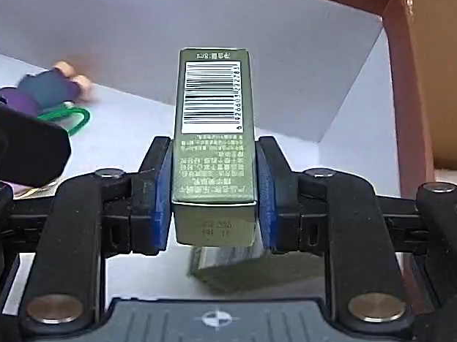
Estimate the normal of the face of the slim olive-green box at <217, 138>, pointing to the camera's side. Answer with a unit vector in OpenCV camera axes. (-0.01, -0.65, -0.76)
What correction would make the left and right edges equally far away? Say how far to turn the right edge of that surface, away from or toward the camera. turn it away from the camera by 2°
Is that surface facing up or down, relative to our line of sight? up
